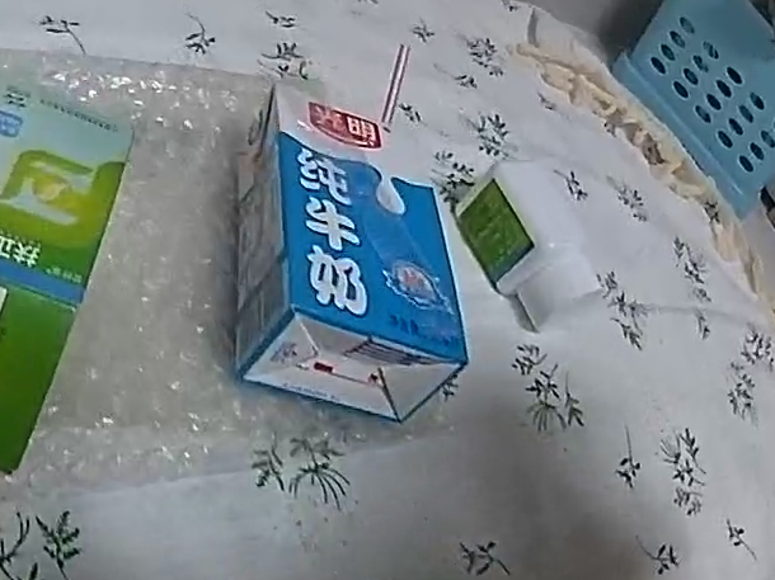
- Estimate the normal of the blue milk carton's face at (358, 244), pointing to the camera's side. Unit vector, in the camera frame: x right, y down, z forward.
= (0.54, -0.58, -0.61)
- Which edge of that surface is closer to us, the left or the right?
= the left edge
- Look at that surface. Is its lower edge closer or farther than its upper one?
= closer
